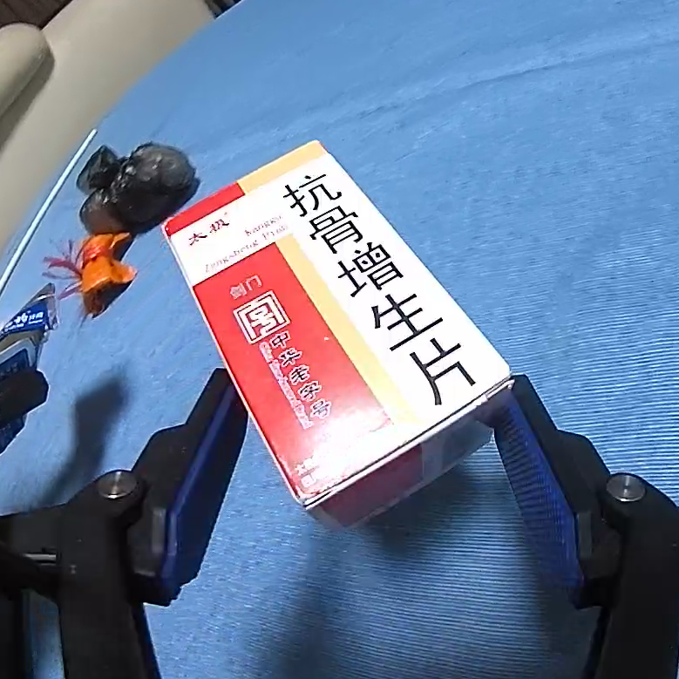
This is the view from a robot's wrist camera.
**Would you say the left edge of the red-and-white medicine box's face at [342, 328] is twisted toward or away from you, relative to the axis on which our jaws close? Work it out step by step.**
Normal (right, down, forward): (-0.18, -0.43, -0.88)
Line between the fingertips: (1.00, 0.01, -0.04)
Result: Away.

